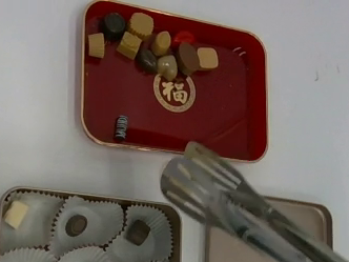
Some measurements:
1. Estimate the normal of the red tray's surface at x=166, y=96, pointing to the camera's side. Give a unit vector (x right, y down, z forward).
(0.46, -0.32, -0.83)
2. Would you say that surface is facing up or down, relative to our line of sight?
Up.
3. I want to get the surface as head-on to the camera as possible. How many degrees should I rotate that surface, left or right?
Turn it 29° left.
